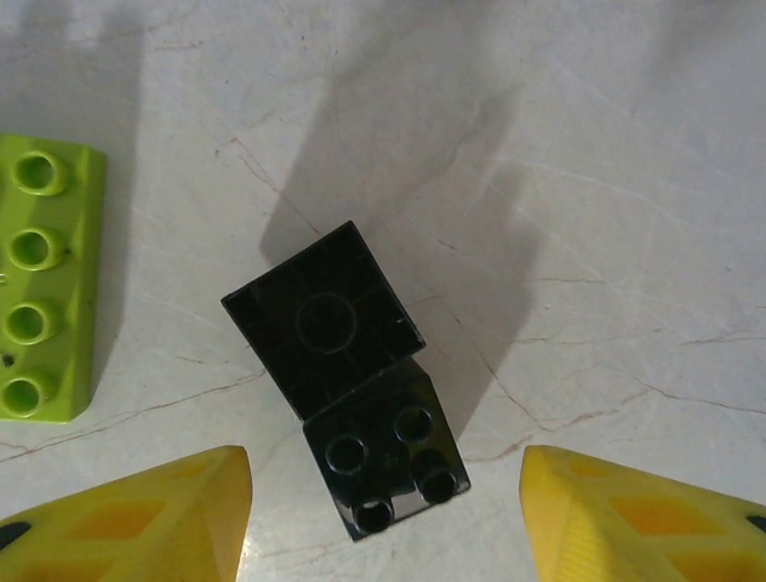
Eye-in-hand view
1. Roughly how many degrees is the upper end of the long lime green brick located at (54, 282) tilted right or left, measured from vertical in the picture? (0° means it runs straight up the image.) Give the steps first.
Ends: upper (61, 141); lower (48, 423)
Result: Right by 3 degrees
